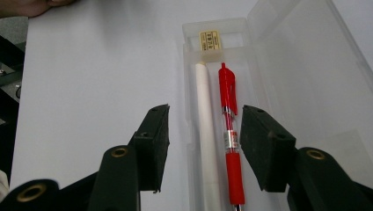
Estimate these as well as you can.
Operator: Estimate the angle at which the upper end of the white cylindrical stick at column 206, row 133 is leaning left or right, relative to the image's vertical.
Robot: 5° left
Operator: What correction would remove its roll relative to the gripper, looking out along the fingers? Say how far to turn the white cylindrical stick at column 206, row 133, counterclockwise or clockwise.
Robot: turn it 3° clockwise
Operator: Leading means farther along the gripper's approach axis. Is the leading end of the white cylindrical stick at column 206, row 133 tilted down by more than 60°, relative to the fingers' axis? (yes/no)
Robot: no
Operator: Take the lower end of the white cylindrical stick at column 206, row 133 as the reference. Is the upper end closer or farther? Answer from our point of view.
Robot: farther
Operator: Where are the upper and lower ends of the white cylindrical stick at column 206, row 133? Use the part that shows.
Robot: column 201, row 63 and column 212, row 210
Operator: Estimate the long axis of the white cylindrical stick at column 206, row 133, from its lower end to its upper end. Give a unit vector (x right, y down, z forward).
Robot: x=-0.04, y=-0.93, z=0.37
